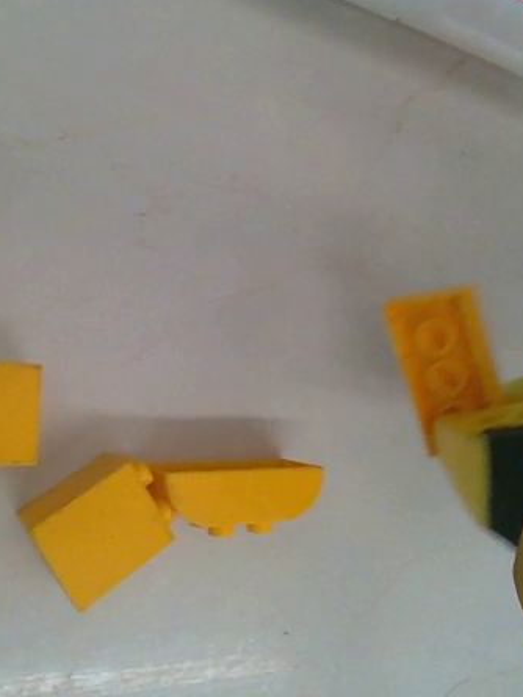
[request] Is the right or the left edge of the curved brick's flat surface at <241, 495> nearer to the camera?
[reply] the left edge
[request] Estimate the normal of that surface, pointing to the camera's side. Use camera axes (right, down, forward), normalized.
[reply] [0.49, -0.03, -0.87]
